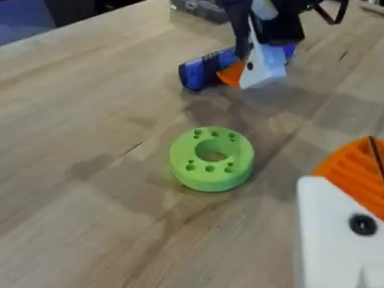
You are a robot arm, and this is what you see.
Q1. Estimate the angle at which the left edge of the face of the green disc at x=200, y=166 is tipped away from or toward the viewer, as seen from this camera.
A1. Away from the viewer by 2 degrees.

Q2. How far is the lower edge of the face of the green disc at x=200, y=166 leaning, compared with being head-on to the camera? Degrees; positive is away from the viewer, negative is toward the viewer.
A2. -46

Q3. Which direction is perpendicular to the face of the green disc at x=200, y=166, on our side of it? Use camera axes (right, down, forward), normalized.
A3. x=-0.04, y=-0.76, z=-0.65

